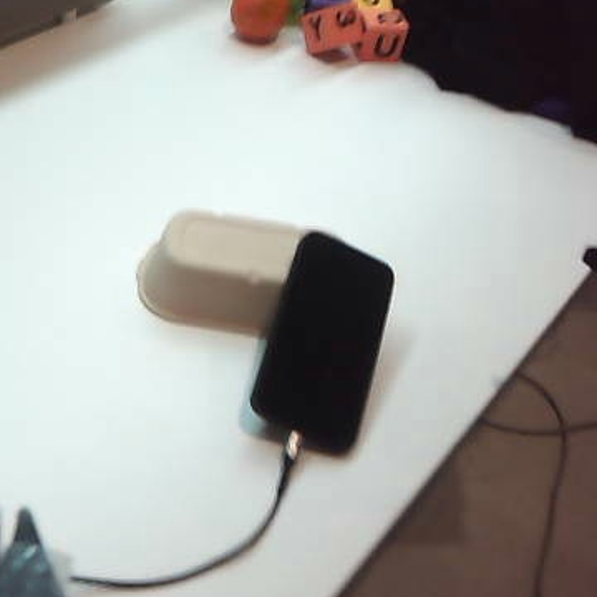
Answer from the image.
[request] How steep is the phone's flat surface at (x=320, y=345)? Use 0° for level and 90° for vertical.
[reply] 26 degrees
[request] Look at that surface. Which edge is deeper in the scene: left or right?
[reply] right
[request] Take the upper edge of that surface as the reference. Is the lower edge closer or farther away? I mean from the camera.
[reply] closer
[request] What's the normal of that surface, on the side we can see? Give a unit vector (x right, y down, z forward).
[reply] (0.45, -0.35, -0.82)
